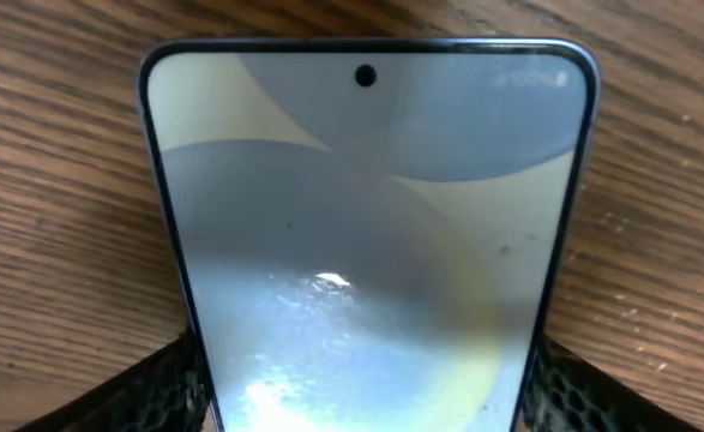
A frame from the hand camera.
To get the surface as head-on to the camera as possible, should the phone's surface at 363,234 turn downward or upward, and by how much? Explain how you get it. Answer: Normal (right, down, forward): (-0.07, 0.42, -0.90)
Result: Turn it 28° up
